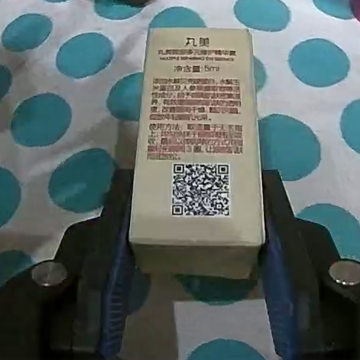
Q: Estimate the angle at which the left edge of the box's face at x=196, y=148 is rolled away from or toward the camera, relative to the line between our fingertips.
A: toward by 1°
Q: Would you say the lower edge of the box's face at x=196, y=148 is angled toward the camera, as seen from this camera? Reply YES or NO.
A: YES
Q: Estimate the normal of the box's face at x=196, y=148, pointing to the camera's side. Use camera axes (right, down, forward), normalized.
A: [-0.01, -0.42, -0.91]
